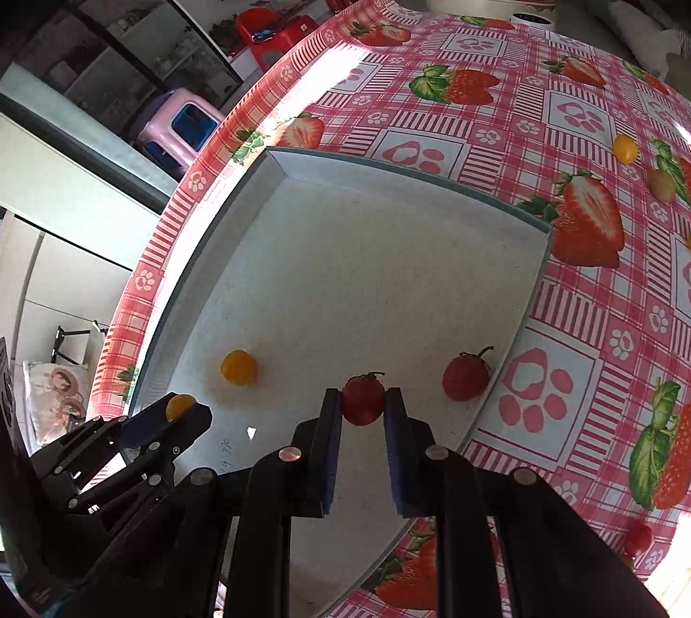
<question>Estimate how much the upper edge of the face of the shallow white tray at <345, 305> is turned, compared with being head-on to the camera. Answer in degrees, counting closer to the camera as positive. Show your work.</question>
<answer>Normal (right, down, forward): [-0.33, -0.28, -0.90]
Result: -18</answer>
